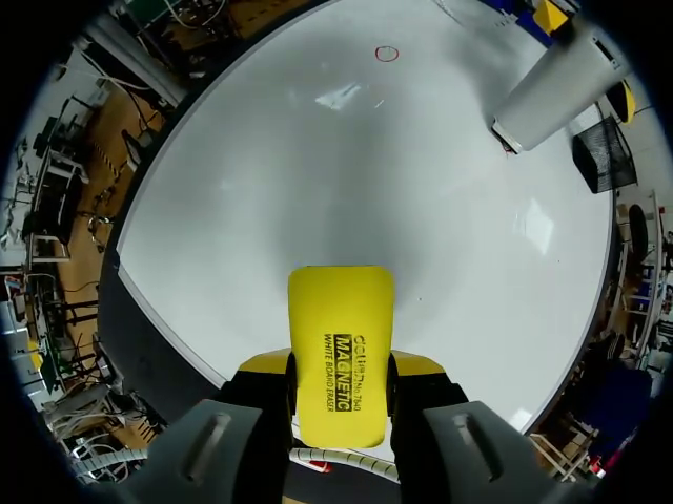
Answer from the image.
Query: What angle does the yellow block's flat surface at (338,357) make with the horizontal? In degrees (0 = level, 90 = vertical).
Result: 6 deg.
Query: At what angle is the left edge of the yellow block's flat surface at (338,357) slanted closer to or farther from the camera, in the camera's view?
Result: Farther by 1 deg.
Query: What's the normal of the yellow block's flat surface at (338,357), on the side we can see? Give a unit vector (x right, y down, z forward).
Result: x=-0.02, y=-0.14, z=-0.99
